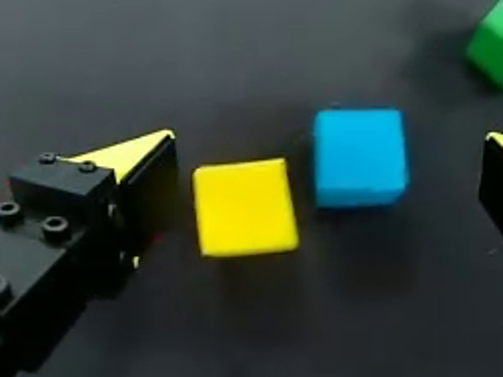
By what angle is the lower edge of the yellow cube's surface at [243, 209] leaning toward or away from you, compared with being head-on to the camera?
9 degrees toward me
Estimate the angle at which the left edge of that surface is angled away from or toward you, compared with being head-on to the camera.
5 degrees away from me
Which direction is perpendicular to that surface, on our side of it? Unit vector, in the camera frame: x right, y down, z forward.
[-0.06, -0.20, -0.98]
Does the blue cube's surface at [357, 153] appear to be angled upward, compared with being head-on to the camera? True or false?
True
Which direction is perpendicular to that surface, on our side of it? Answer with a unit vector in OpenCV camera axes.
[-0.11, -0.21, -0.97]
